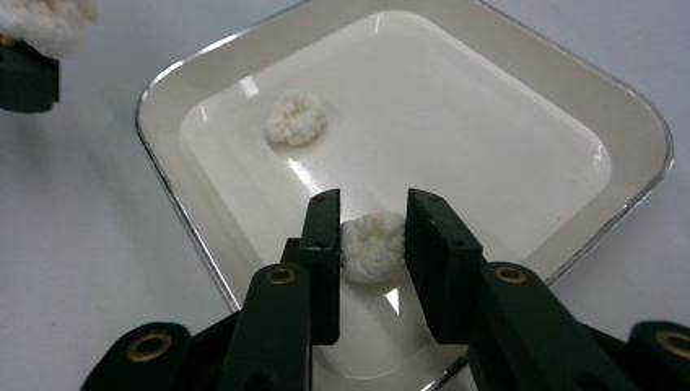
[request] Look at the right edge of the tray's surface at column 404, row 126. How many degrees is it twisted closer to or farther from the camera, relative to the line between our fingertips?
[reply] 4° closer
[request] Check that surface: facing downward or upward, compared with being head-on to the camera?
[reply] Up
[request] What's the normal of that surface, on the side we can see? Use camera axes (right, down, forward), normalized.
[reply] [-0.06, -0.51, -0.86]
